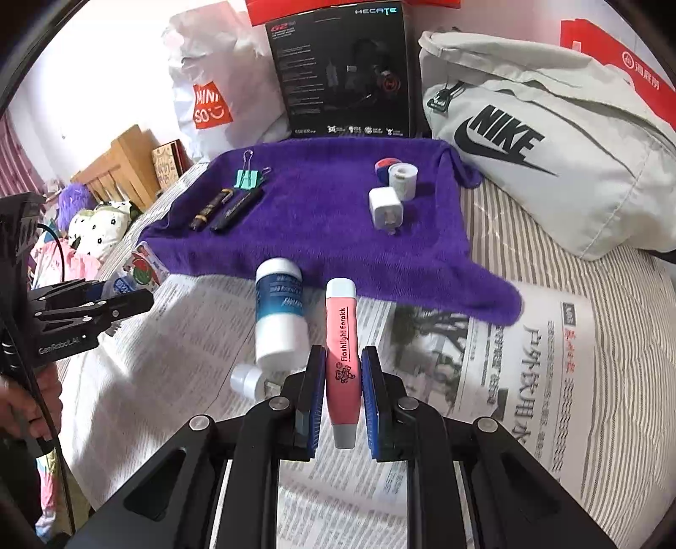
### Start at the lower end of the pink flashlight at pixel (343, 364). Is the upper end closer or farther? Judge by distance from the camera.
Farther.

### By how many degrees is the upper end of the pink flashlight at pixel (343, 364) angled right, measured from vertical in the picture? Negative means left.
-2

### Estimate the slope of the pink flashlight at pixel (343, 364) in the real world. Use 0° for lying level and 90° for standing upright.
7°.

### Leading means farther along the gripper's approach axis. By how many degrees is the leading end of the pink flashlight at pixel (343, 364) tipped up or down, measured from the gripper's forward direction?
45° up.

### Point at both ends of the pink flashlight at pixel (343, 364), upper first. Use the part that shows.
(340, 278) and (345, 449)

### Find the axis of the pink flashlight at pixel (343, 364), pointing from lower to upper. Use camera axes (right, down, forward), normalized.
[-0.02, -0.84, 0.55]

